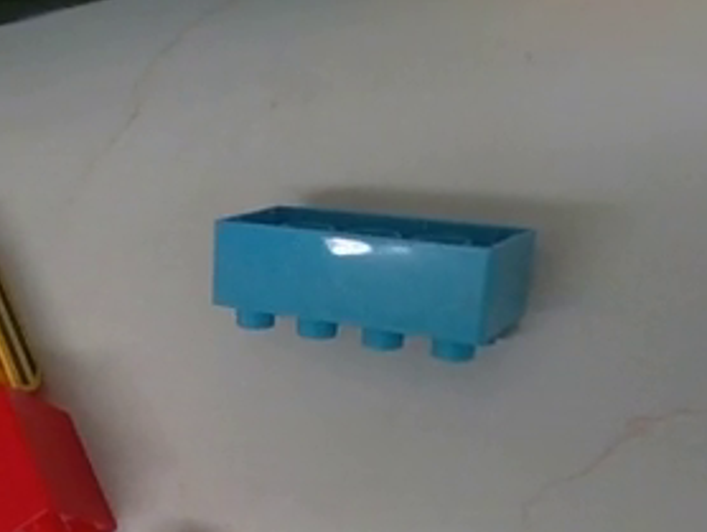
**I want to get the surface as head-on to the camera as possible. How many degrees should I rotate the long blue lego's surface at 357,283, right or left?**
turn it right by 24°

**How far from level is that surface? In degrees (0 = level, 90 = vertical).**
28°

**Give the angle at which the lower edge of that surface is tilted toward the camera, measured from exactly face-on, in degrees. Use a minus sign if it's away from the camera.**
-7

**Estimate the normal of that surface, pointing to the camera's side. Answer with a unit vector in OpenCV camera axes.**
(-0.41, 0.10, -0.91)

